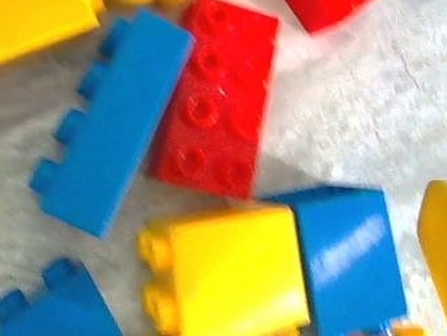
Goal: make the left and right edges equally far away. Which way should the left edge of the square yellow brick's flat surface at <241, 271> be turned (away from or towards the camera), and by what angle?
turn it away from the camera by 22 deg
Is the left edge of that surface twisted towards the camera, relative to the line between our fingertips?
yes
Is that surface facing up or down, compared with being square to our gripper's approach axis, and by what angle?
up by 40 deg
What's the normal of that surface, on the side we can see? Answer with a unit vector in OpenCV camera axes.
[0.34, 0.02, -0.94]
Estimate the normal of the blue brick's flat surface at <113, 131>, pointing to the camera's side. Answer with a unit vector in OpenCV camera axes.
[0.33, 0.01, -0.94]
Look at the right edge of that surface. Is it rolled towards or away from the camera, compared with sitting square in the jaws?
away from the camera
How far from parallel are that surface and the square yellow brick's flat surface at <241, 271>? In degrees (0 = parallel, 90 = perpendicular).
1 deg
